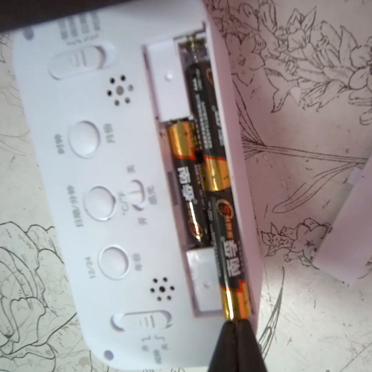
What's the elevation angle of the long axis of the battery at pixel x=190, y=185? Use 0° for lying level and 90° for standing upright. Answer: 0°
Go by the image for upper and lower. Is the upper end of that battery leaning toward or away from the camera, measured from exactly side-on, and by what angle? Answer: 6° toward
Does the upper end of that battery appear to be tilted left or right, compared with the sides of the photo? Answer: left
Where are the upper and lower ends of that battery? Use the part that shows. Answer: x=179, y=121 and x=201, y=247
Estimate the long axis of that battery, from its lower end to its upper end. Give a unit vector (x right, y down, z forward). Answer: x=-0.18, y=-0.98, z=-0.09
